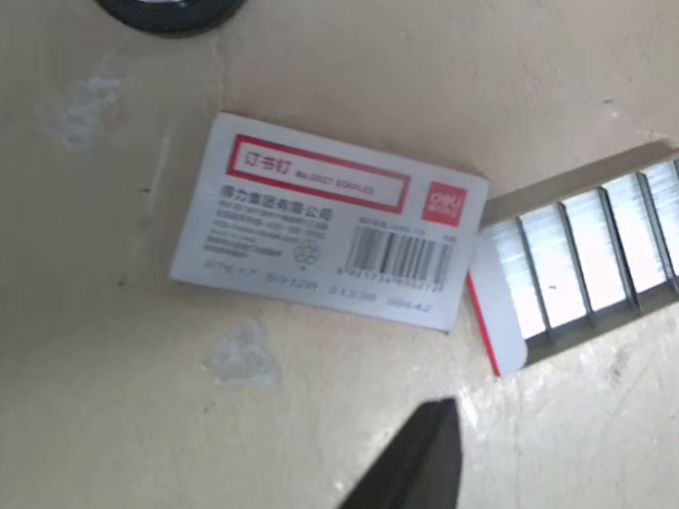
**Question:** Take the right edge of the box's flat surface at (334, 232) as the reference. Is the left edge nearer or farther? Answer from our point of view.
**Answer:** farther

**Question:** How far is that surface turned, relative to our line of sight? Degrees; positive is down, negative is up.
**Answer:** 11

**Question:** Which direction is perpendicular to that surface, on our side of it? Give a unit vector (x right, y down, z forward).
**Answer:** [-0.14, 0.22, -0.97]

